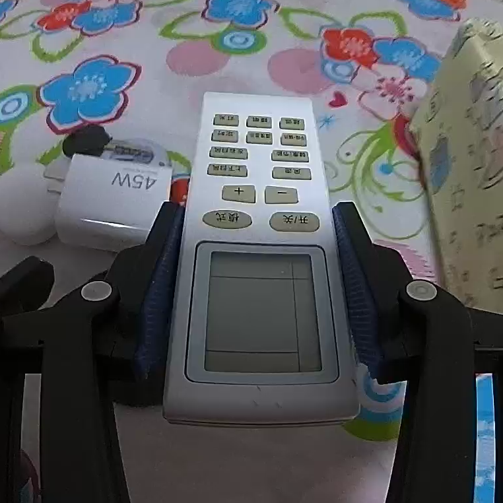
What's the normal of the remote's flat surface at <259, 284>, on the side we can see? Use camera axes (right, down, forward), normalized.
(0.03, -0.52, -0.85)
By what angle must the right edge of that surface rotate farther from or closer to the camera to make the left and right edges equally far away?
Turn it closer to the camera by 3 degrees
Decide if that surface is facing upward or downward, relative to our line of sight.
Up
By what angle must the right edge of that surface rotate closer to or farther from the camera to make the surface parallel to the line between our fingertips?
Turn it closer to the camera by 2 degrees
